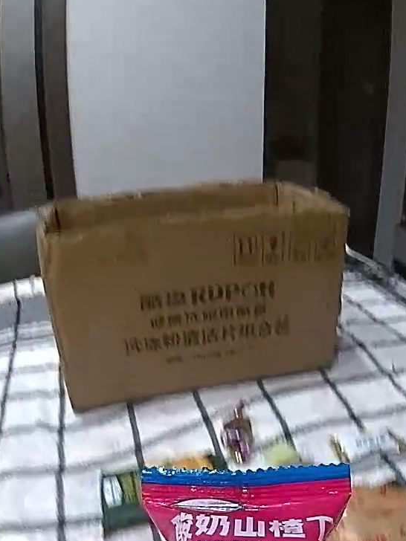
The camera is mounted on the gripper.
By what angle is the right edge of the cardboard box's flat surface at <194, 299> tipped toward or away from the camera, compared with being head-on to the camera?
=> 12° away from the camera
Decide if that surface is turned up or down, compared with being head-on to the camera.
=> down
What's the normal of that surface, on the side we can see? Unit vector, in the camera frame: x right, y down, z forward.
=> (0.21, 0.34, -0.92)
